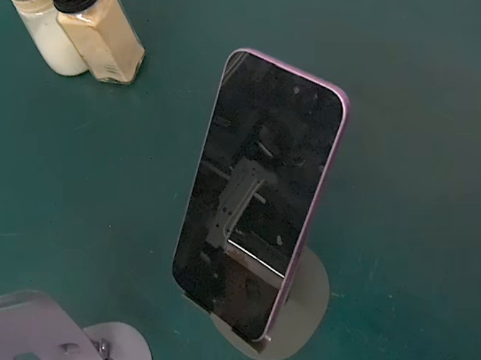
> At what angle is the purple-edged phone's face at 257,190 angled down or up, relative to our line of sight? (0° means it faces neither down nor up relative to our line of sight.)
16° down
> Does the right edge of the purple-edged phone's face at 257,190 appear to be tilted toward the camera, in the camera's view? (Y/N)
Y
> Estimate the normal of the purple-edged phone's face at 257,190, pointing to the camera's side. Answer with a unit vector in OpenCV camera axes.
x=-0.51, y=0.23, z=-0.83
